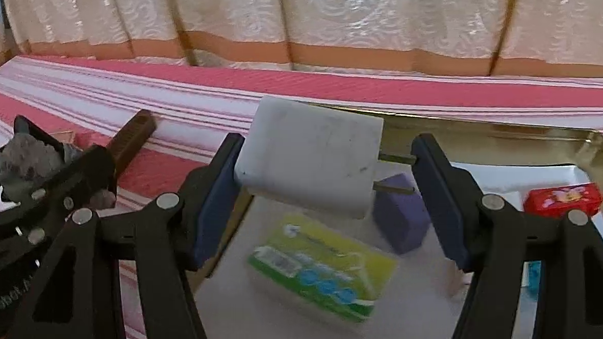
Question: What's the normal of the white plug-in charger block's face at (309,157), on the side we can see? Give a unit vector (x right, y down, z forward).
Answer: x=-0.02, y=-0.31, z=-0.95

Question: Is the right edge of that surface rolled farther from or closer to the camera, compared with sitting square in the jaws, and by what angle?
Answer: Farther by 3°

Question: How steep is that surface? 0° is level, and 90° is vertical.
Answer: 26°

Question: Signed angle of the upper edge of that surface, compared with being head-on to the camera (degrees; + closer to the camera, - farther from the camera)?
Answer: -20

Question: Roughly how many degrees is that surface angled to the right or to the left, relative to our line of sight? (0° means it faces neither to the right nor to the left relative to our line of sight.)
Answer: 0°

